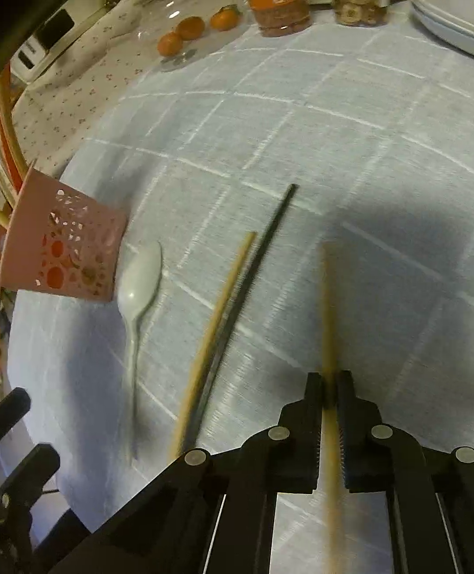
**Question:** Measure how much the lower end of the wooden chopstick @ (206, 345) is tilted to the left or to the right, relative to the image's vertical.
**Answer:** 19° left

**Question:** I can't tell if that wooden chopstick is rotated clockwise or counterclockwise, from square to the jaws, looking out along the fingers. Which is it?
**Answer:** CW

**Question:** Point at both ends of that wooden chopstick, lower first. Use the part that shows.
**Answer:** (173, 462) and (254, 231)

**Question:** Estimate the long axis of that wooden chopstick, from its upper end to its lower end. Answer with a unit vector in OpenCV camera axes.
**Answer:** (-0.39, 0.92, 0.01)

